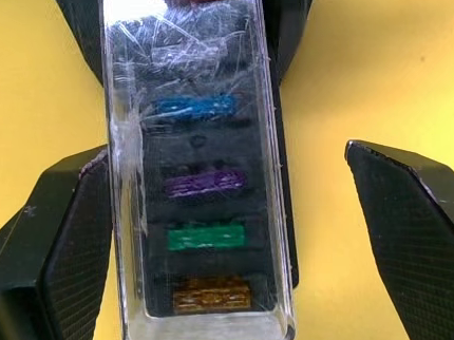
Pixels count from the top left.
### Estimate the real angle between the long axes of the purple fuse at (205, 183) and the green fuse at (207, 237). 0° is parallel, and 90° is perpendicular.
5 deg

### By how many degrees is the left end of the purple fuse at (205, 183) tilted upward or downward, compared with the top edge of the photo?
9 deg downward

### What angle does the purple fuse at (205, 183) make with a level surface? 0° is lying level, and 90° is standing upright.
0 deg

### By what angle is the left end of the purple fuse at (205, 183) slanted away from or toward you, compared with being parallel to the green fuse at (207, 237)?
3 deg toward me

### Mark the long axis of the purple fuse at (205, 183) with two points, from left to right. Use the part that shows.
(165, 190) and (245, 177)

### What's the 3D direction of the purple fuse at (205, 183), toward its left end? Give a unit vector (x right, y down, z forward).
(-0.99, 0.17, -0.02)

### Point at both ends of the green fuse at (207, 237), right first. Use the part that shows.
(245, 234) and (168, 240)

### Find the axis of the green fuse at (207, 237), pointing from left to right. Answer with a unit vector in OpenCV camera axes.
(0.99, -0.09, -0.03)

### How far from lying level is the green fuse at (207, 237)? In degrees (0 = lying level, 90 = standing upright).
4 deg

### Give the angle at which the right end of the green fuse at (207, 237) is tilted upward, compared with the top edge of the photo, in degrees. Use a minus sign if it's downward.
4

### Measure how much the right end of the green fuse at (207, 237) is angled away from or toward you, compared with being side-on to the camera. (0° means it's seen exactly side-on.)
6 deg toward me

